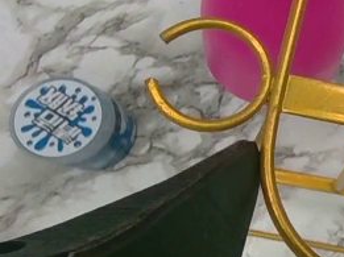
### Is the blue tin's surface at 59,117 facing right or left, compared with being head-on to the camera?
Left.

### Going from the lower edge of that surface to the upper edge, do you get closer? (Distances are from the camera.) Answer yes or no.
No.

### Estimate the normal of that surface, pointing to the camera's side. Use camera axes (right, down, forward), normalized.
(-0.25, -0.19, -0.95)

